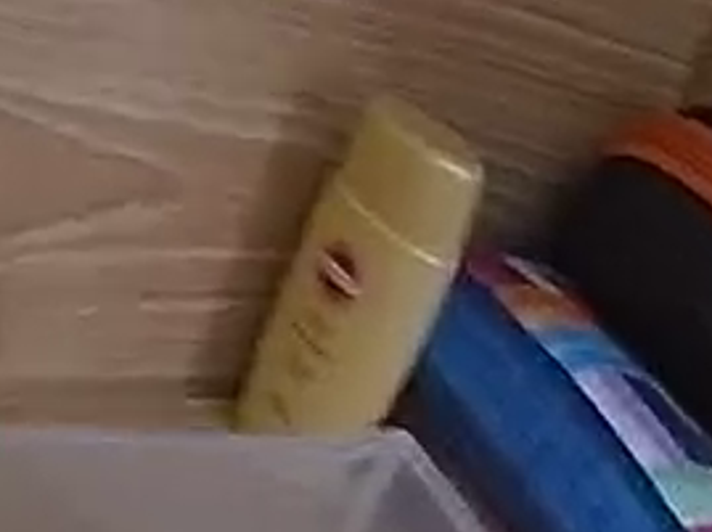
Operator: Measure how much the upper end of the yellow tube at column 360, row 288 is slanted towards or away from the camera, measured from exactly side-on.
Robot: Towards the camera by 20 deg
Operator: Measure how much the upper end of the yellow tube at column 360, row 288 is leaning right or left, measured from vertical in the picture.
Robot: Right by 24 deg
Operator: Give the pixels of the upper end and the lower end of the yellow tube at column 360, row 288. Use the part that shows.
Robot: column 432, row 118 and column 282, row 456
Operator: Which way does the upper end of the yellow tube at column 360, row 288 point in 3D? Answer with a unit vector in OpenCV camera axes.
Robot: [0.41, -0.85, -0.33]
